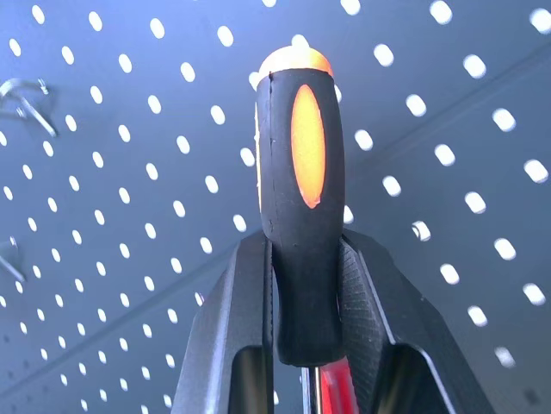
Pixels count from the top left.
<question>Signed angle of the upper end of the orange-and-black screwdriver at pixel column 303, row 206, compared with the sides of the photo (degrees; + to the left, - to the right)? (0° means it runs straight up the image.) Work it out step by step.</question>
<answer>Ends: upper column 296, row 46; lower column 309, row 366
Result: 2</answer>
